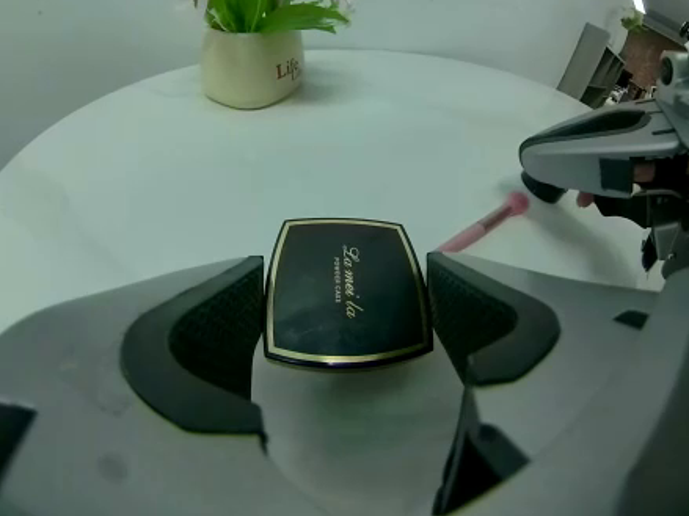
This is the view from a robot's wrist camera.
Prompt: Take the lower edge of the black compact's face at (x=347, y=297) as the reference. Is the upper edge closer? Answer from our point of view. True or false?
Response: false

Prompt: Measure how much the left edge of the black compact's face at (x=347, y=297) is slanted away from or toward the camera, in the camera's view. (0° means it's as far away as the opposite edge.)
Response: 6 degrees toward

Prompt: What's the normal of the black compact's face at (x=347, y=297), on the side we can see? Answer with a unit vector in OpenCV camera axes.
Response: x=0.09, y=-0.32, z=-0.94

